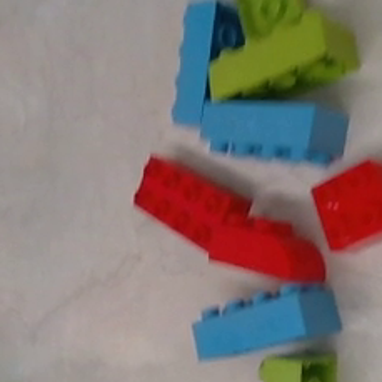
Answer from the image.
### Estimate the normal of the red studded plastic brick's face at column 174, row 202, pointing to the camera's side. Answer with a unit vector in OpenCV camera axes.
(-0.64, -0.11, -0.76)

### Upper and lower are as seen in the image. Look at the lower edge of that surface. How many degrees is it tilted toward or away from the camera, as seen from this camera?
7 degrees toward

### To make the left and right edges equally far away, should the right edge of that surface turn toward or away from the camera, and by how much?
turn it 41 degrees away from the camera

